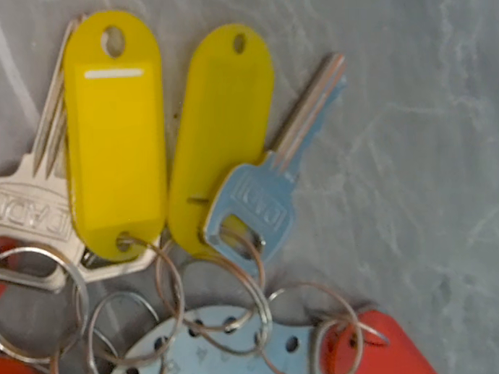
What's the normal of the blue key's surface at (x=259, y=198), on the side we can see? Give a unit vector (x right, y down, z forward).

(0.67, 0.11, -0.74)

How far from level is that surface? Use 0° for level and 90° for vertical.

10 deg

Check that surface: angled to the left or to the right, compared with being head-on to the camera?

right

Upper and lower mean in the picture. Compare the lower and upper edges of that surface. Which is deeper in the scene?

lower

